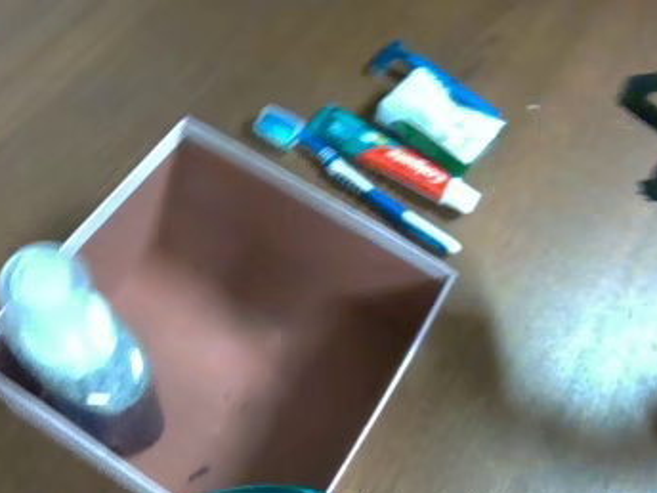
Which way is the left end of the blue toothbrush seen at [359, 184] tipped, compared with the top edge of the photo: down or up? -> up
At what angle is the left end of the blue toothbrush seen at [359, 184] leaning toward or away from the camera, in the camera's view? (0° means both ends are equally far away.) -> 15° away from the camera
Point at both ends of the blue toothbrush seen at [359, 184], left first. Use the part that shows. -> [262, 110] and [455, 256]
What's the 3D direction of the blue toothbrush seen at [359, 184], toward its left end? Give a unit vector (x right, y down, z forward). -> x=-0.77, y=-0.60, z=0.23
